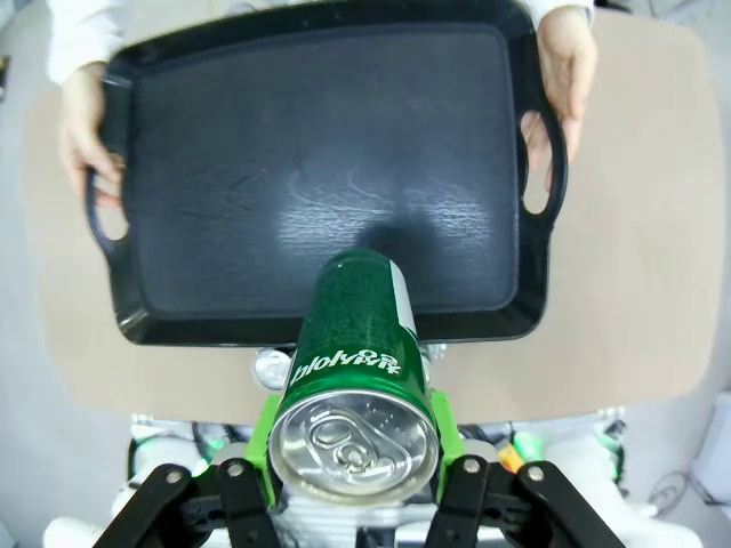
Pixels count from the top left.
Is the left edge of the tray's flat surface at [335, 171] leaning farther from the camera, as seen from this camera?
Yep.
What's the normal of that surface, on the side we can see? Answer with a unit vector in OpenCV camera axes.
x=-0.11, y=0.21, z=-0.97
